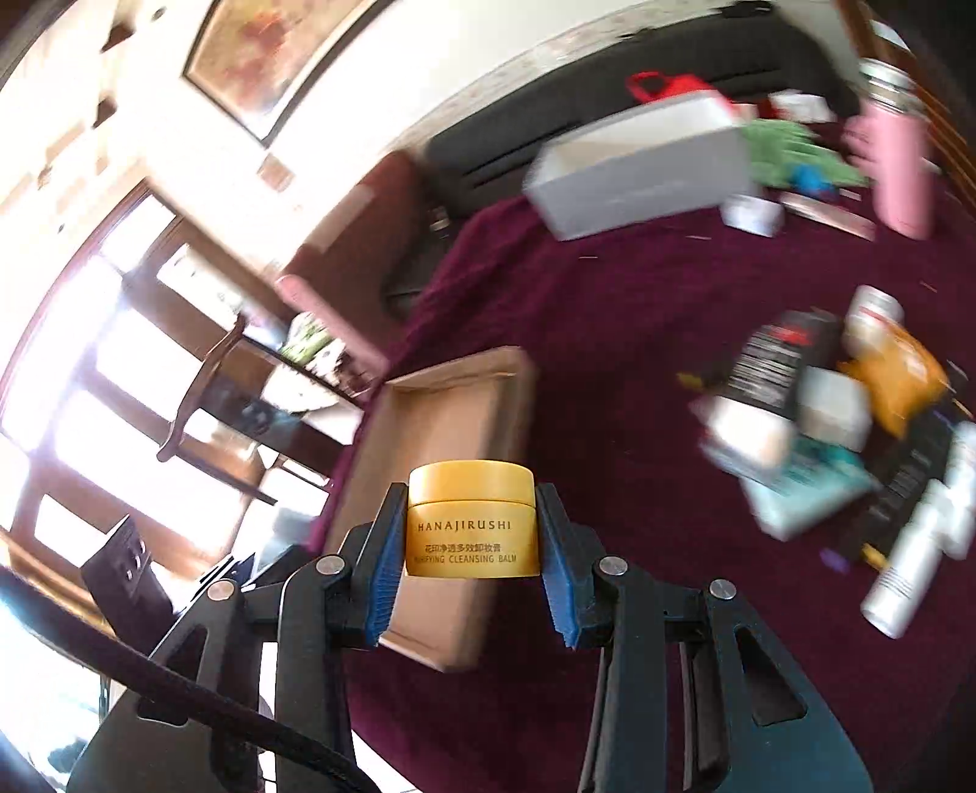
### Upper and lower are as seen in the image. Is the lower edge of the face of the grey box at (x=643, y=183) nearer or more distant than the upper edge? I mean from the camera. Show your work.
Normal (right, down, forward): [-0.31, 0.85, -0.43]
Result: more distant

